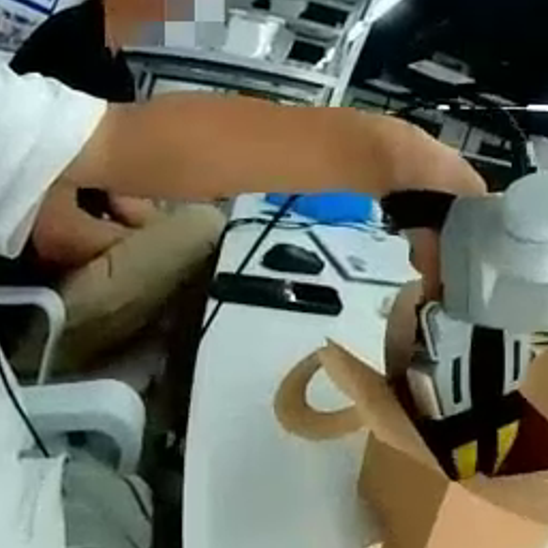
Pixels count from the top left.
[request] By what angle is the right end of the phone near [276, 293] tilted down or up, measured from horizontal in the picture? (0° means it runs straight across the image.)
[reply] down by 7 degrees
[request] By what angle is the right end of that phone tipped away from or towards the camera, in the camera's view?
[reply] away by 2 degrees
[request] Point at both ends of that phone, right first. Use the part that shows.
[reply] [342, 301] and [211, 285]
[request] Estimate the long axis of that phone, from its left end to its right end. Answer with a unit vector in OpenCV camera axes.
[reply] x=0.99, y=0.14, z=0.03
